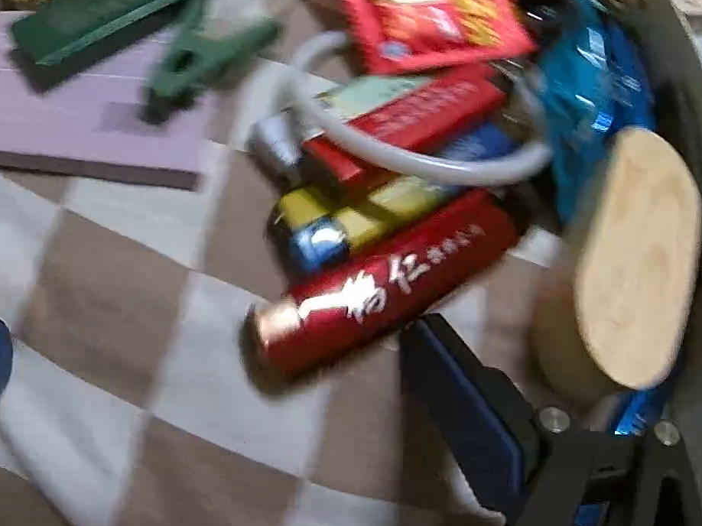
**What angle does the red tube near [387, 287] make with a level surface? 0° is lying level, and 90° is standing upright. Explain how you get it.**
Ends: right [510, 210]; left [258, 355]
Axis, left to right (right, down, forward): (0.83, -0.42, 0.37)
Up: (0.27, -0.32, -0.91)
Result: 1°.

